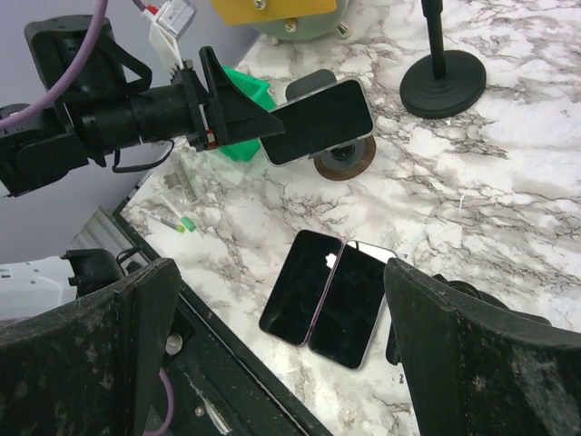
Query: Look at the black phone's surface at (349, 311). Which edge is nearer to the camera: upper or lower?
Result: the lower edge
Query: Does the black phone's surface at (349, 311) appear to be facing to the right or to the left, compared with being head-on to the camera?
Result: to the left
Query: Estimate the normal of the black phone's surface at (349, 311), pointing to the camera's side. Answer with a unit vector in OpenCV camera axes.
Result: (-0.44, -0.40, -0.80)
